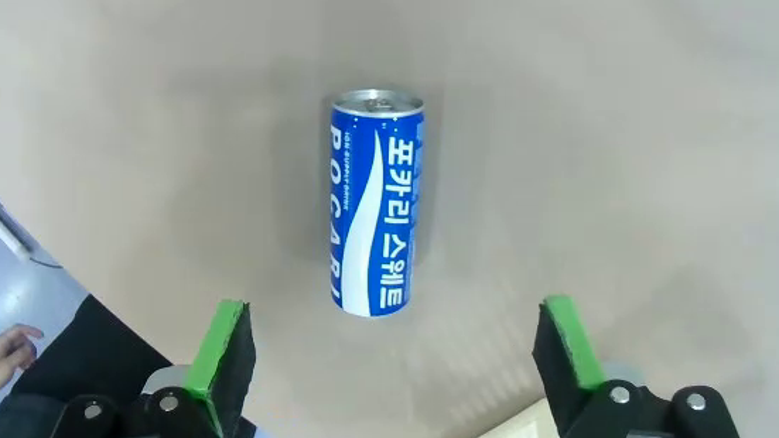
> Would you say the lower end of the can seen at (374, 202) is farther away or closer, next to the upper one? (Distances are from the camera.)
Farther away.
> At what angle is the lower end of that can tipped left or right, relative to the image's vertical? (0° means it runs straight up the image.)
4 deg left.
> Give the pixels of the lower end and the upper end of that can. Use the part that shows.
(365, 317) and (382, 88)
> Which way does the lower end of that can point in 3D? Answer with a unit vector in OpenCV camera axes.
[-0.08, 0.91, 0.41]
